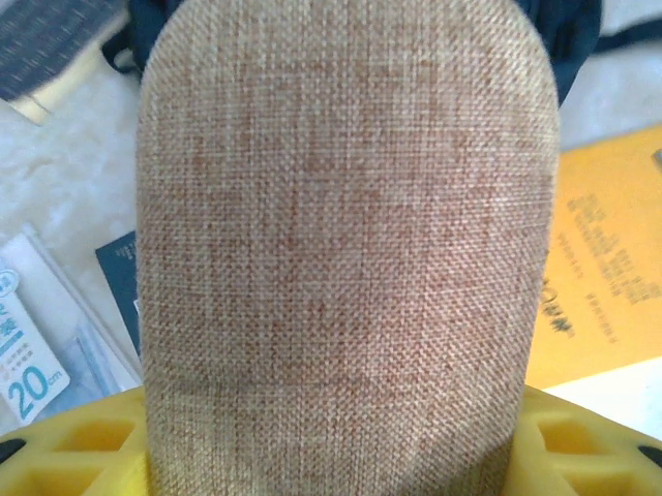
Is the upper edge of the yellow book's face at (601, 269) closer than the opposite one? No
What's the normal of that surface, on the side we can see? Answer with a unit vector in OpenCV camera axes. x=-0.11, y=-0.32, z=-0.94
